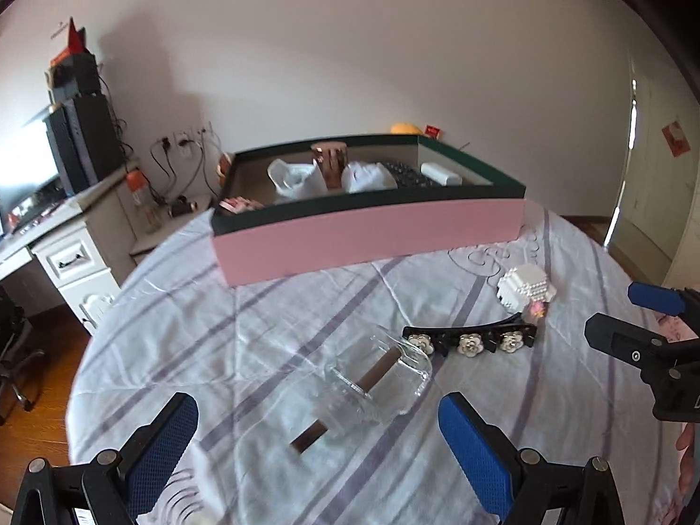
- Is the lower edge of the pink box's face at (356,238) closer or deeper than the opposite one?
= Deeper
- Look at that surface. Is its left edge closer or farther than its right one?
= Closer
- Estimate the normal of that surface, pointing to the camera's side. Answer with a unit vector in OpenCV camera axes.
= x=0.26, y=0.52, z=-0.82
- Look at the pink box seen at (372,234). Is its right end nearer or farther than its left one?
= Farther
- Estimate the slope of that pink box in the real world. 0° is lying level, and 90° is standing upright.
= 1°
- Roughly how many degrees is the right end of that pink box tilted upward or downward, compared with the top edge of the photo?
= 9° upward
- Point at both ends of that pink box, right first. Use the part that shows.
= (527,217) and (217,265)
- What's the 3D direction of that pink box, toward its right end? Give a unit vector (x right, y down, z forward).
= x=0.97, y=-0.18, z=0.19
